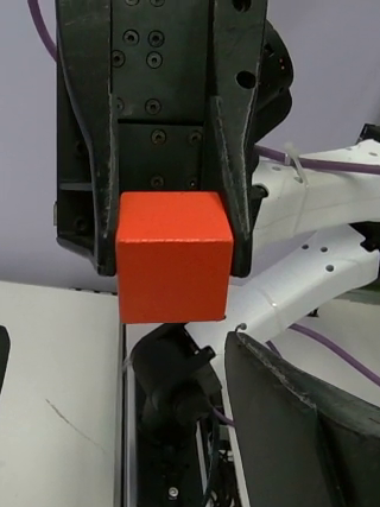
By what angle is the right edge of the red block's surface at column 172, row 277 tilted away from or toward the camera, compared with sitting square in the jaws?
0°
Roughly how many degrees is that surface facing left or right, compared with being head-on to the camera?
5° right
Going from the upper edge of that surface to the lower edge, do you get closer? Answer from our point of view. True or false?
false
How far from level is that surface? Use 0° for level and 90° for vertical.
86°
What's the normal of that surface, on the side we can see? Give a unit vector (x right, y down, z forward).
x=0.10, y=0.50, z=-0.86
